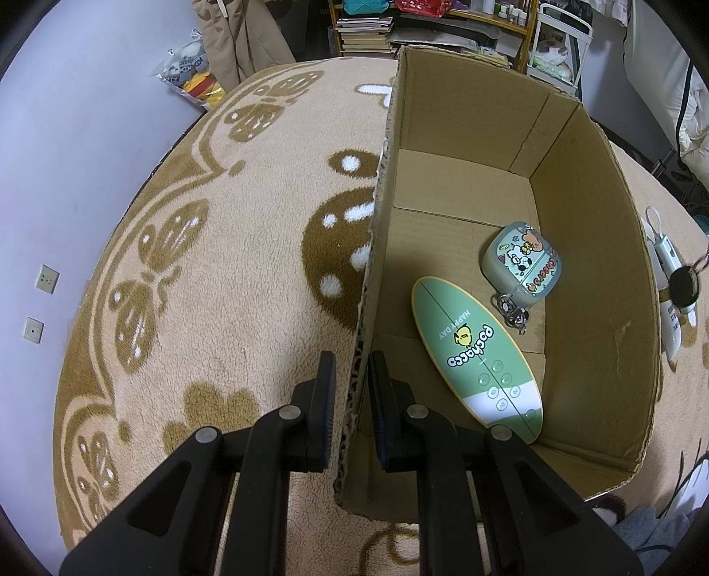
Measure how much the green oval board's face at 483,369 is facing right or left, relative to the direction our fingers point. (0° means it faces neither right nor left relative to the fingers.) 7 degrees left.
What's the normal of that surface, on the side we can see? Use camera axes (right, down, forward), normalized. (-0.08, -0.22, -0.97)
